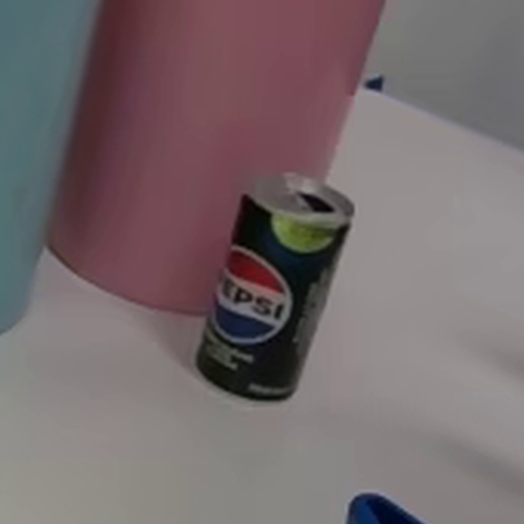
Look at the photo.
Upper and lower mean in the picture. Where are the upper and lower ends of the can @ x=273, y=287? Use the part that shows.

x=308, y=178 and x=238, y=395

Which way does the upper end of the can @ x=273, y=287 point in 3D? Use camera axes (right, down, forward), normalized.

[0.27, -0.89, -0.38]

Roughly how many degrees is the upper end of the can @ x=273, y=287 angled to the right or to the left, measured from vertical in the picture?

18° right

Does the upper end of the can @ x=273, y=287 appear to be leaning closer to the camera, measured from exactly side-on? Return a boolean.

true

